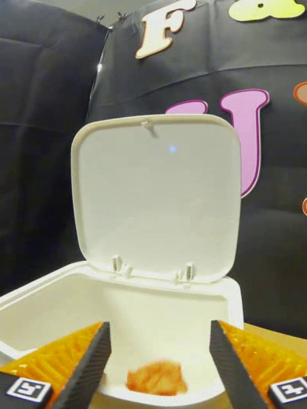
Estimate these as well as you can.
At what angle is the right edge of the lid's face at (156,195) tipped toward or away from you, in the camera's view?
18 degrees toward
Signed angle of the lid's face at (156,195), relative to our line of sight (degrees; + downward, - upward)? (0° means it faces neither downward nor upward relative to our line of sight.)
9
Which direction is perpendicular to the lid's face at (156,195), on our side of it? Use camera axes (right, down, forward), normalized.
x=-0.33, y=0.18, z=-0.93
